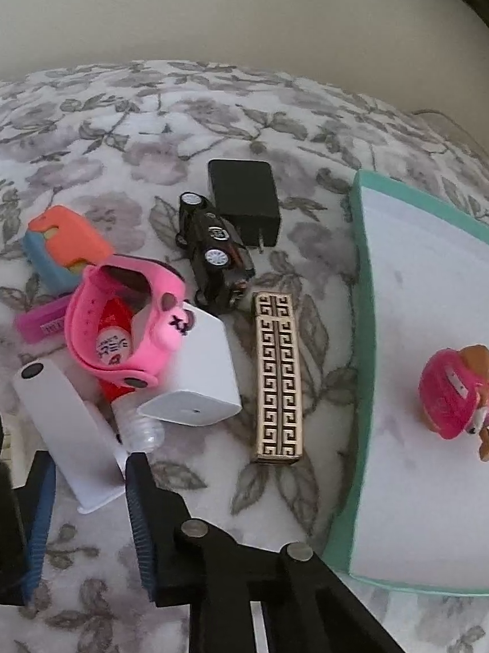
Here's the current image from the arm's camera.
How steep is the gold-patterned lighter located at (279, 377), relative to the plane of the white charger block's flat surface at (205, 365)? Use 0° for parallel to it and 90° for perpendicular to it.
7 degrees
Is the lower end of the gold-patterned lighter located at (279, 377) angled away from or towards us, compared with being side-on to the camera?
Towards
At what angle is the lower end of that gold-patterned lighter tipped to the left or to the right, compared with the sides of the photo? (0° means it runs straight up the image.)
Right by 2 degrees
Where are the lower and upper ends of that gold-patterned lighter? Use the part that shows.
(278, 463) and (272, 290)
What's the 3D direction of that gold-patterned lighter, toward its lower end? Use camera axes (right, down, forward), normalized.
[0.02, 0.85, -0.52]
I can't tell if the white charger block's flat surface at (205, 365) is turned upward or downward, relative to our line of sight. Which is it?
Up
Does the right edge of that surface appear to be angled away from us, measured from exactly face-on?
Yes
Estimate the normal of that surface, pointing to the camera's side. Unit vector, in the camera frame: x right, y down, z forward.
[0.78, -0.44, -0.45]
